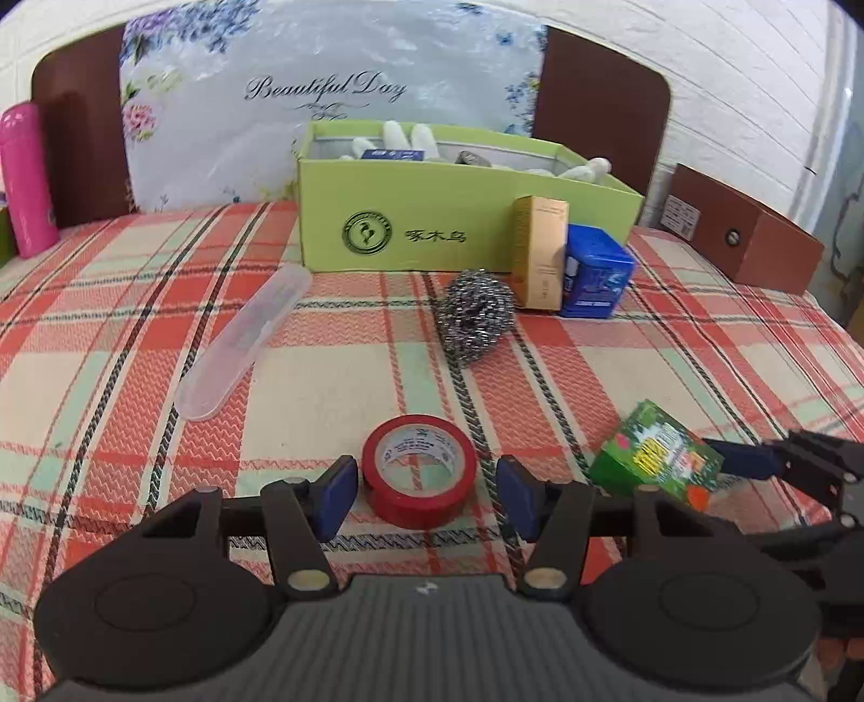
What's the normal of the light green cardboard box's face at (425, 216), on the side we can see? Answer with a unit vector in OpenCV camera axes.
x=0.21, y=0.69, z=-0.69

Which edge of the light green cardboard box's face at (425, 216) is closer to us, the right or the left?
Left

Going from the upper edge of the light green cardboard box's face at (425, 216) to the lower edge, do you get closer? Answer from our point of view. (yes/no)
No

